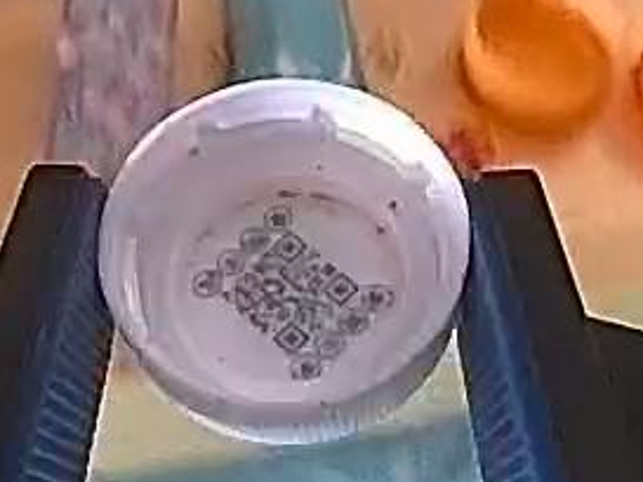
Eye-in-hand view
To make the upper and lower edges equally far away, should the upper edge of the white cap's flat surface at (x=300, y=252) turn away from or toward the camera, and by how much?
turn it 2° toward the camera

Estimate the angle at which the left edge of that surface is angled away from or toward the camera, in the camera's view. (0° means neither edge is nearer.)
1° toward

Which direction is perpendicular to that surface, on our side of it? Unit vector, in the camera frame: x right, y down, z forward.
(0.03, -0.05, -1.00)

